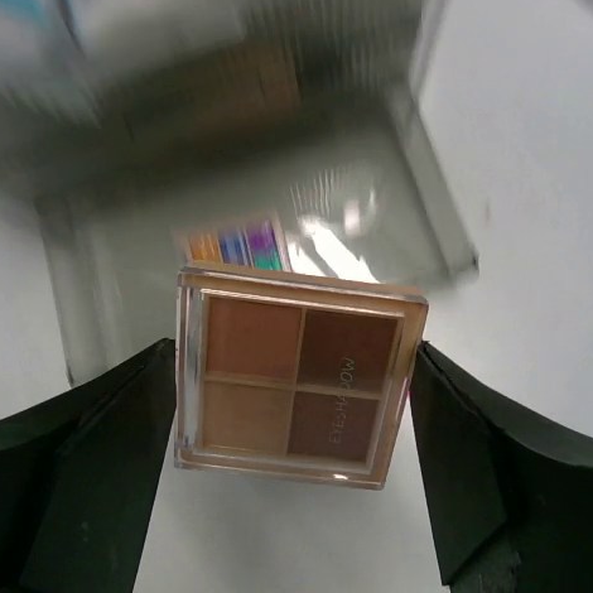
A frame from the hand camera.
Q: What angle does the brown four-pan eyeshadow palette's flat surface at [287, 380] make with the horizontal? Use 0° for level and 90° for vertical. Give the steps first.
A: Normal (right, down, forward): (-0.02, 0.36, -0.93)
Up: (-0.09, -0.15, -0.98)
Result: 30°
